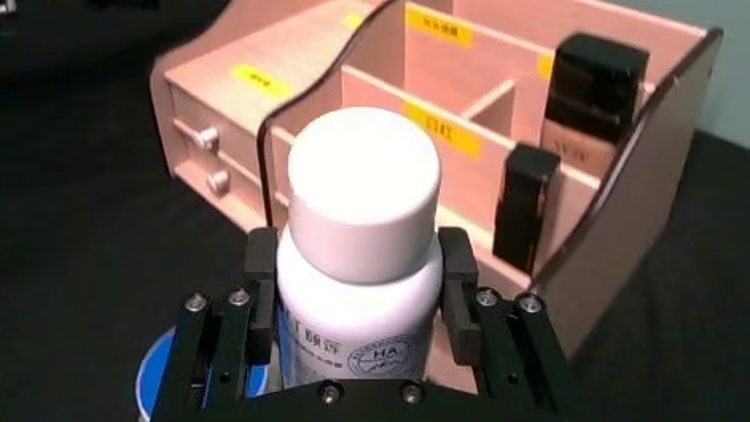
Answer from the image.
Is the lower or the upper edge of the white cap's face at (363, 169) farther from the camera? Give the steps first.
Normal (right, down, forward): x=0.02, y=-0.62, z=-0.78
Result: the upper edge
